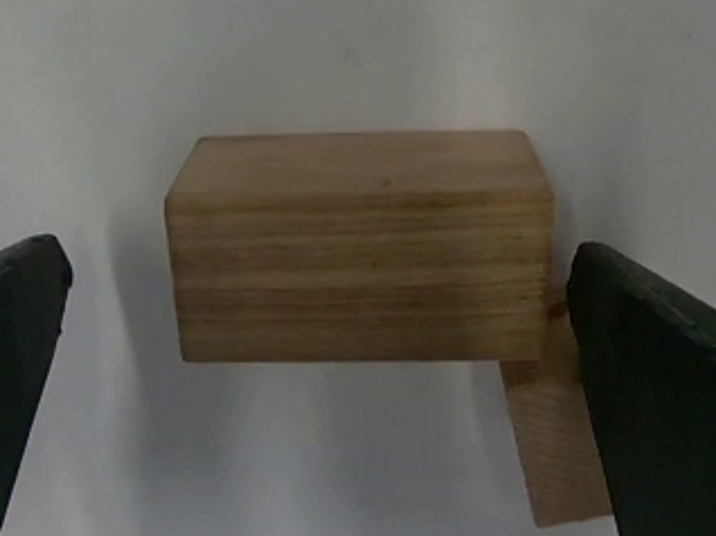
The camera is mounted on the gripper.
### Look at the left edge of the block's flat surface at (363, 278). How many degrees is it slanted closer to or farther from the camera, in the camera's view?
Farther by 1 degree

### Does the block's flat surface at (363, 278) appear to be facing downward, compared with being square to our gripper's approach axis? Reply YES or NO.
NO

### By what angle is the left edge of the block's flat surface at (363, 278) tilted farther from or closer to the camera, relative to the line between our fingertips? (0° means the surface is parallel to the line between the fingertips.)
Farther by 1 degree

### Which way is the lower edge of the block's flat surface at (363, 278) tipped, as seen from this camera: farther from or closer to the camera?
Farther

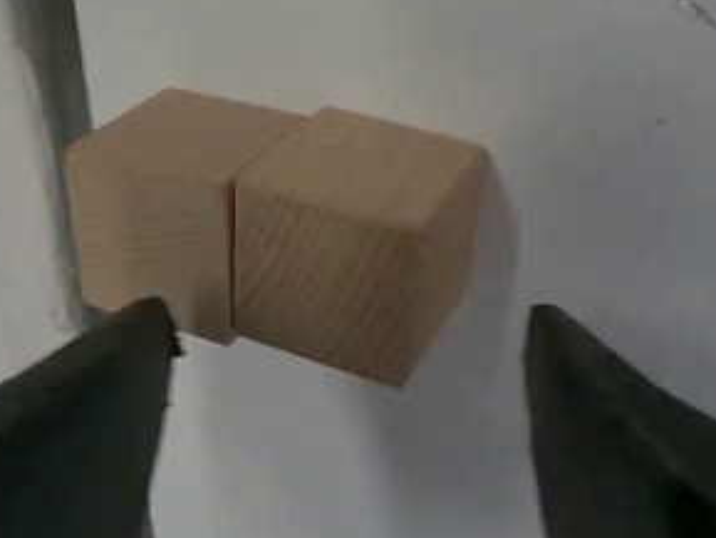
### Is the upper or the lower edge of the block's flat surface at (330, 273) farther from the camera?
Lower

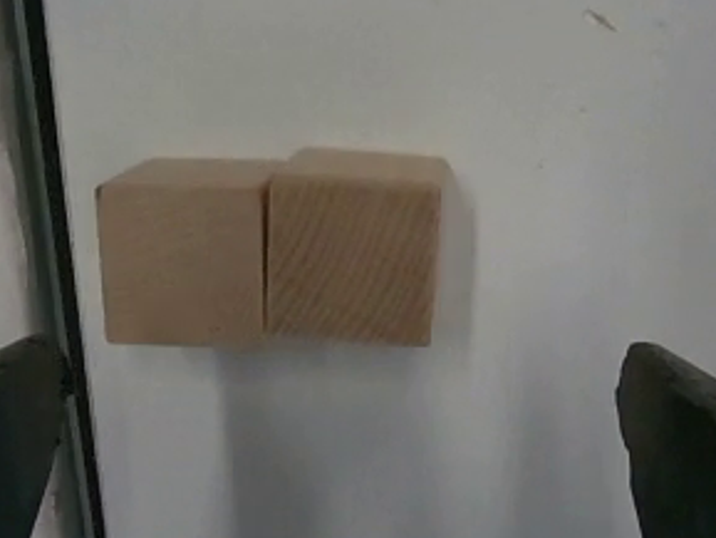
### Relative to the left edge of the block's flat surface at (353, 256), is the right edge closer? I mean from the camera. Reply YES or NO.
YES

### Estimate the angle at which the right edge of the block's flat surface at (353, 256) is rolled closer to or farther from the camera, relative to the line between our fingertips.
Closer by 8 degrees

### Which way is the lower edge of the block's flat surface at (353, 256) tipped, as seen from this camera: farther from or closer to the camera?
Farther

